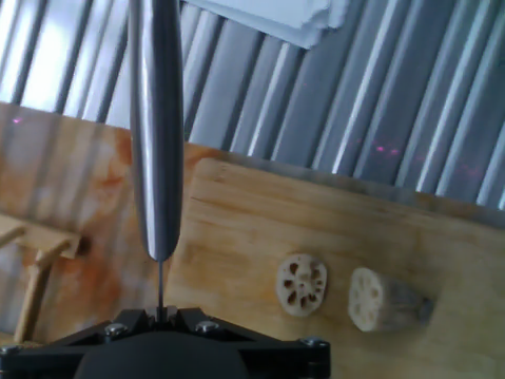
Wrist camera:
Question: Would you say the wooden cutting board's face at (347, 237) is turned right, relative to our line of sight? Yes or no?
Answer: yes

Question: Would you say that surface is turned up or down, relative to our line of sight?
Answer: down

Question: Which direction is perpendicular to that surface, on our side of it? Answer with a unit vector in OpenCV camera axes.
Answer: [0.16, 0.09, -0.98]

